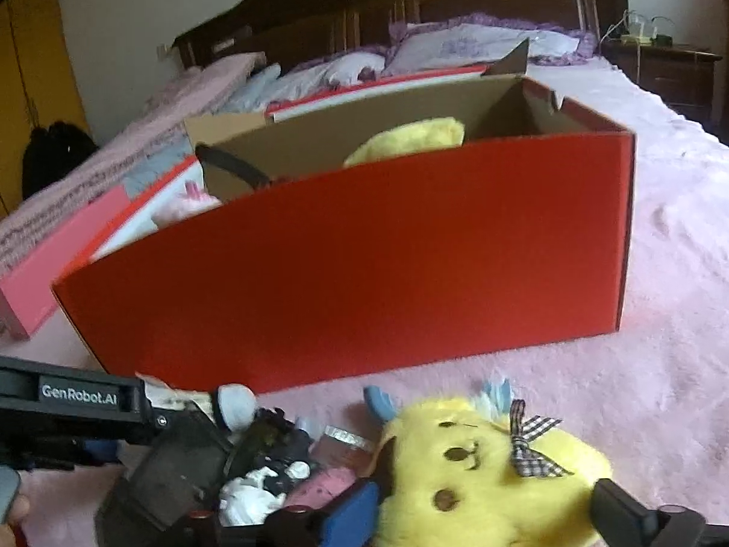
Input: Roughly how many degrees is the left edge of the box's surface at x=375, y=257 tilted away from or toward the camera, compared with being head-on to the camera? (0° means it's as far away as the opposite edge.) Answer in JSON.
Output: {"direction": "away", "degrees": 4}
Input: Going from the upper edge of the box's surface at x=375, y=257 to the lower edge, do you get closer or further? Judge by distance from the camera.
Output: further
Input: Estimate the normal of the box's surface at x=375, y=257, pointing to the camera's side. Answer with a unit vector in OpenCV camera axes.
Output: (-0.08, 0.50, -0.86)
